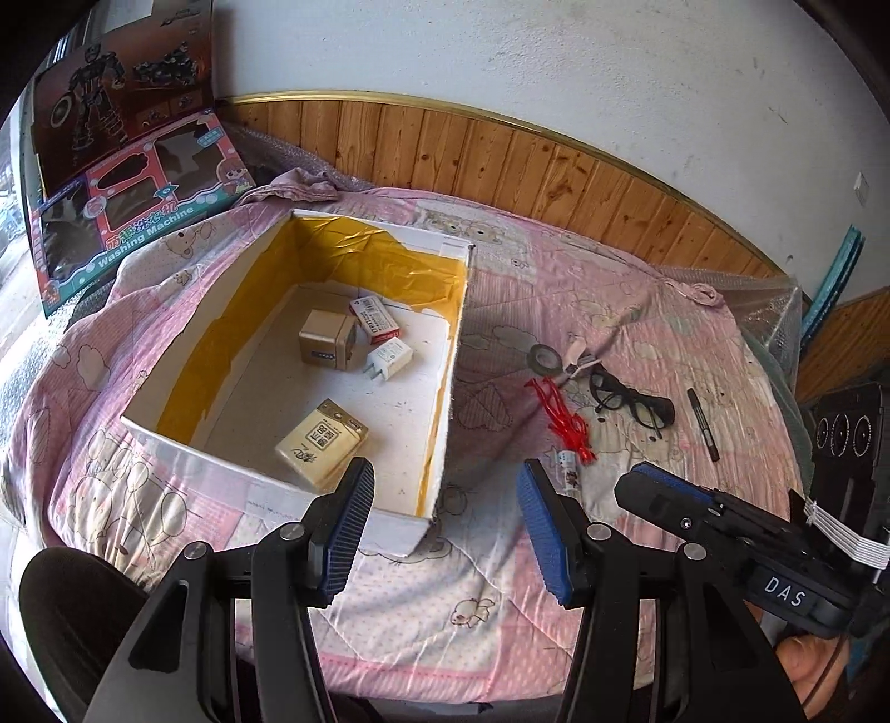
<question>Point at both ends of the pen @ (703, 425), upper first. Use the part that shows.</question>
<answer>(689, 388) and (716, 462)</answer>
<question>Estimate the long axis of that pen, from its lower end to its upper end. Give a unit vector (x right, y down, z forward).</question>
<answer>x=0.03, y=-0.74, z=0.67</answer>
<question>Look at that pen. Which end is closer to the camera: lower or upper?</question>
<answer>Lower.</answer>
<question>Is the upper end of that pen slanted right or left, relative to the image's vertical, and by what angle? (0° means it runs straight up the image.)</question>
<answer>21° left.</answer>
